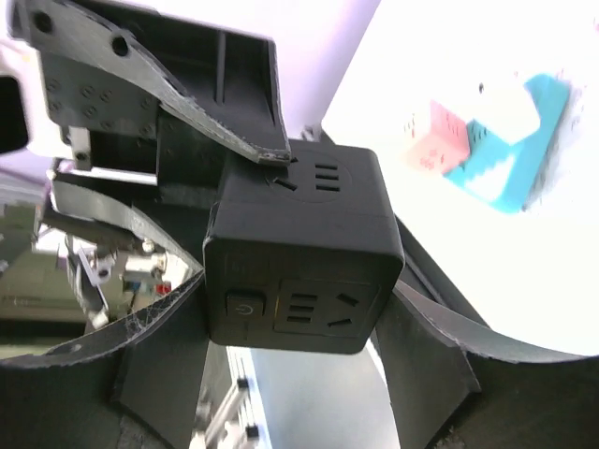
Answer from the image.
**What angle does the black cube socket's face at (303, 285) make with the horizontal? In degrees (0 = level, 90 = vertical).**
76 deg.

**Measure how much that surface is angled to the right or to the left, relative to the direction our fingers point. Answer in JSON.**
{"direction": "left", "degrees": 1}

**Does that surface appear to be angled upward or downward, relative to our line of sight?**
Down.

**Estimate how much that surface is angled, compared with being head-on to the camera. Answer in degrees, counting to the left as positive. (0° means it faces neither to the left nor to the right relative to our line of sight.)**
0

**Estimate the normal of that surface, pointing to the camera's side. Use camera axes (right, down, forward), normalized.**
x=-0.01, y=0.67, z=-0.74

